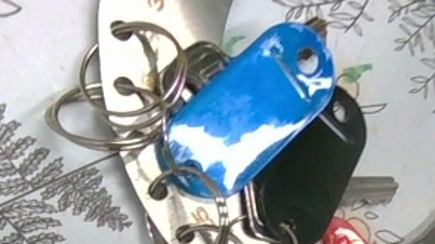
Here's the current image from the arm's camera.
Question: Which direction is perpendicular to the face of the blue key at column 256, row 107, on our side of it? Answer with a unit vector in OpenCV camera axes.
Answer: (0.26, -0.12, -0.96)

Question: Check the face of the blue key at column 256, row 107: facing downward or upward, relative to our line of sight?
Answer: Upward.

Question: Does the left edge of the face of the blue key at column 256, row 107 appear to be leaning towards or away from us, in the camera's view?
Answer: Towards us.

